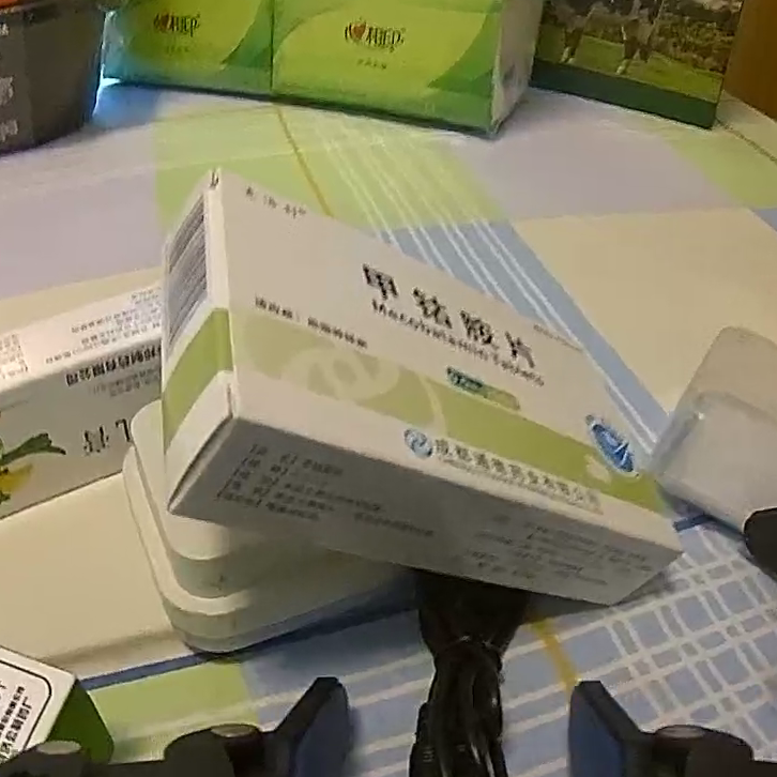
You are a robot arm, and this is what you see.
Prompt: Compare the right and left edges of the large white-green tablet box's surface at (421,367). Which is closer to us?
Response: Left.

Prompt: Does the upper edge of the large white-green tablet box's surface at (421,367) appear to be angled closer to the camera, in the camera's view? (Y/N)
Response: N

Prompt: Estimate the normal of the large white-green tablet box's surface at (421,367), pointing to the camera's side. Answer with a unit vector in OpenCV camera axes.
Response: x=0.59, y=-0.63, z=-0.51

